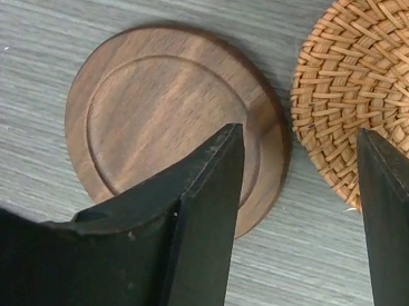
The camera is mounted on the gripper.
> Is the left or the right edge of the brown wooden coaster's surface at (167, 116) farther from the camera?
The left edge
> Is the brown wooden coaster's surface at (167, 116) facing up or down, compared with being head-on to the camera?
Down
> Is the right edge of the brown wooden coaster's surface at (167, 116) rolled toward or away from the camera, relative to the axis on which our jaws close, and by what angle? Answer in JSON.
{"direction": "toward", "degrees": 10}
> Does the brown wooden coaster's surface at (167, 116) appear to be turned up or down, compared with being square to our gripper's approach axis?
Up
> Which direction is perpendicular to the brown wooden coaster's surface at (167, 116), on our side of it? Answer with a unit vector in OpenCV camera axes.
[-0.37, 0.41, -0.83]
